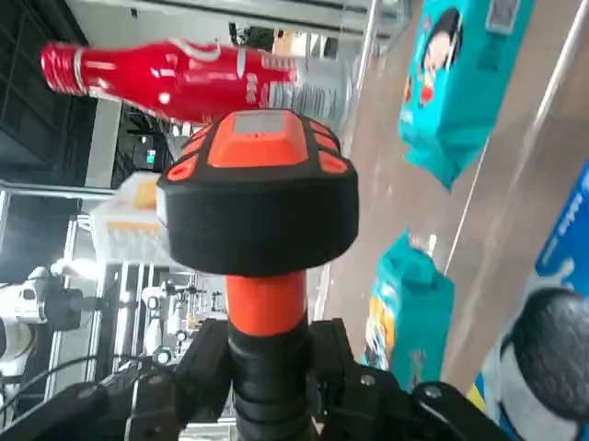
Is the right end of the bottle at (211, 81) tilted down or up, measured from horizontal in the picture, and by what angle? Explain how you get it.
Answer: Ends: right (351, 89); left (42, 71)
Result: 3° down.
